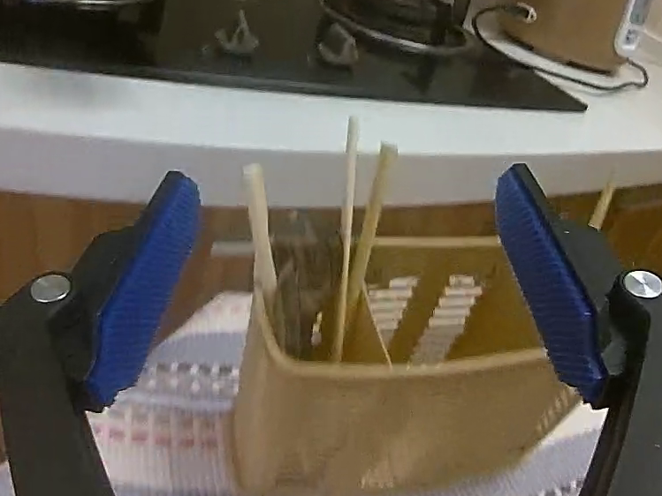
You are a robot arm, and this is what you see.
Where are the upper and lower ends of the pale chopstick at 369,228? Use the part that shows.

388,143 and 348,312

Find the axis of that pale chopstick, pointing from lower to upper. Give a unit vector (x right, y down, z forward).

[0.21, -0.93, -0.29]

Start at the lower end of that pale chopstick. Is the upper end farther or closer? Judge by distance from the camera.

Closer.

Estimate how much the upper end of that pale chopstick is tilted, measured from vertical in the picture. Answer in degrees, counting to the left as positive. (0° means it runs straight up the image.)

-13

